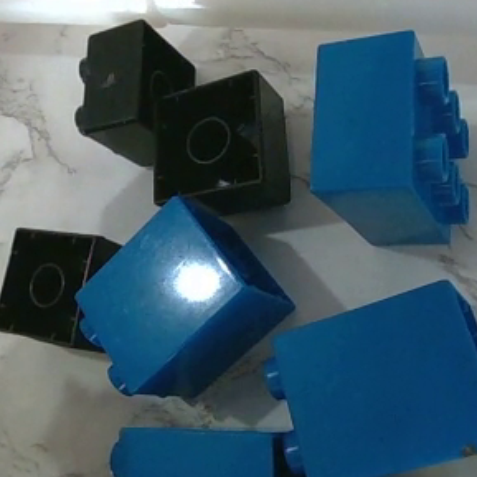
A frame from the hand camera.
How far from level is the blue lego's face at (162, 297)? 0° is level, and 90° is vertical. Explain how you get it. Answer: Normal (right, down, forward): (-0.42, -0.23, -0.88)
Up: (-0.42, -0.22, -0.88)
Result: 1°
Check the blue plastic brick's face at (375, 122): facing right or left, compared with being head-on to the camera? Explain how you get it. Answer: Normal (right, down, forward): (-0.42, -0.22, -0.88)
Result: left
